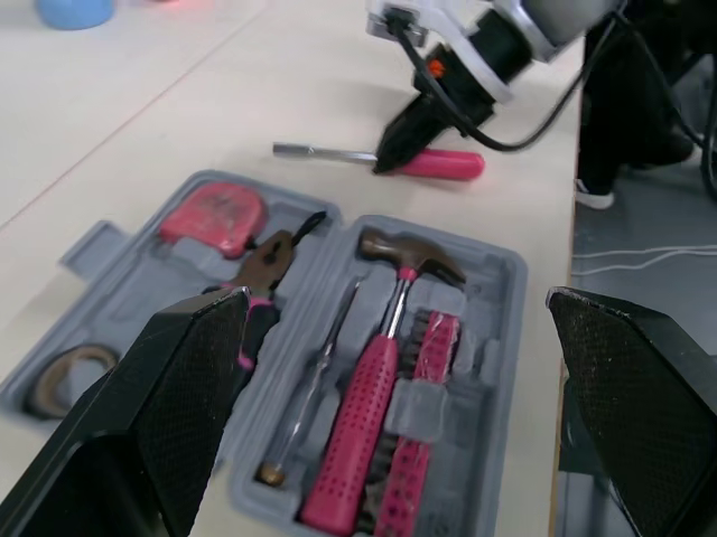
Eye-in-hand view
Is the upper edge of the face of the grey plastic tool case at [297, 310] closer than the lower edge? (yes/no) no
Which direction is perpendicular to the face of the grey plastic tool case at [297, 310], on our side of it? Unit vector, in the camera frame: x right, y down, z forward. (0.07, -0.63, -0.77)
